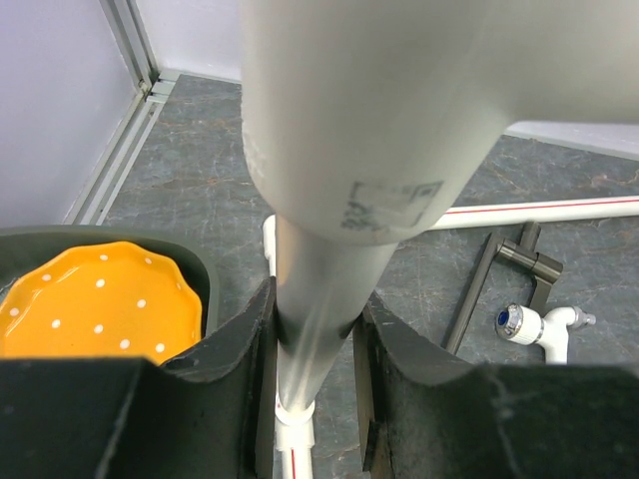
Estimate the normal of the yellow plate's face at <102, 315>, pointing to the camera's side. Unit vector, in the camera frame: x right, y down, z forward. x=0.01, y=-0.39, z=-0.92
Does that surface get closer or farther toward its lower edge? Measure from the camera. Closer.
